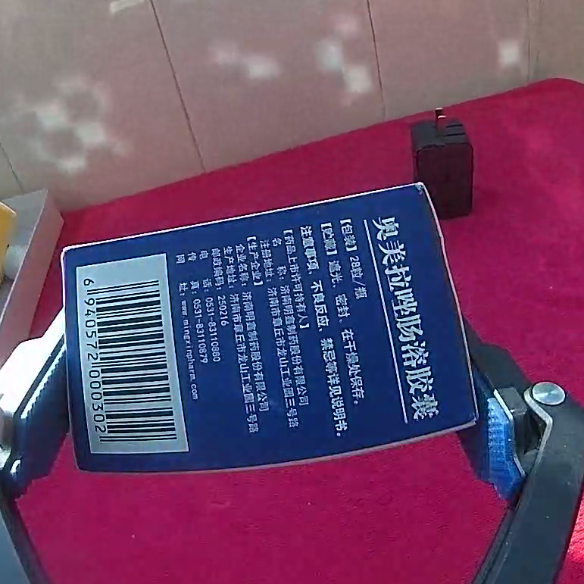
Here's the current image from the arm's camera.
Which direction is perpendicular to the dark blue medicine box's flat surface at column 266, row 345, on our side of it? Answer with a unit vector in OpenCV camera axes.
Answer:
[-0.07, -0.21, -0.98]
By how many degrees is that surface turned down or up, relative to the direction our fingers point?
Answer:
Up by 41 deg.
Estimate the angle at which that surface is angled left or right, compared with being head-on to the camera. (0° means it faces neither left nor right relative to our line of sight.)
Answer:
Left by 7 deg.
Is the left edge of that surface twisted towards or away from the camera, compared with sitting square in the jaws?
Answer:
Away from the camera.
